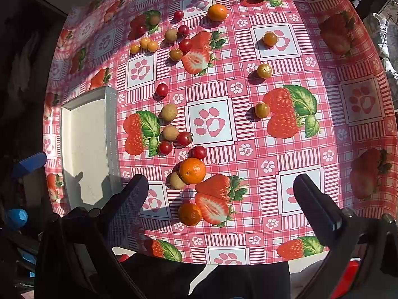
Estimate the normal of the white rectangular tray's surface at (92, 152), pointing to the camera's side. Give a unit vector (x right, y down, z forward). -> (-0.30, 0.04, -0.95)
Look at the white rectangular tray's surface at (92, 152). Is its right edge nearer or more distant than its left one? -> nearer
